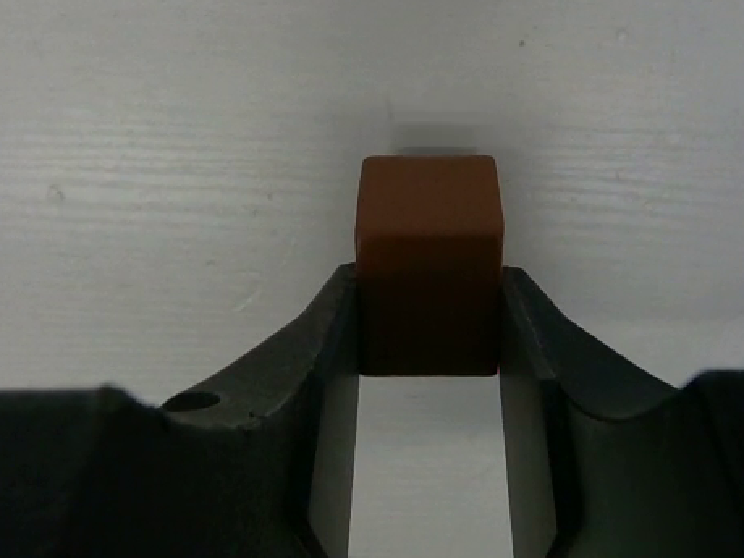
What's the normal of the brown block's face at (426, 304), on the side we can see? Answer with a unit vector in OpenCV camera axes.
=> x=-0.09, y=0.50, z=-0.86
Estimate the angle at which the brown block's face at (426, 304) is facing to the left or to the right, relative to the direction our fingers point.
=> 1 degree to the right.
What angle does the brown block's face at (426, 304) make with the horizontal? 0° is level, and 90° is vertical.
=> 3 degrees.
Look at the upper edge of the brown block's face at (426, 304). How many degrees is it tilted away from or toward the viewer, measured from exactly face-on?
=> 32 degrees toward the viewer.
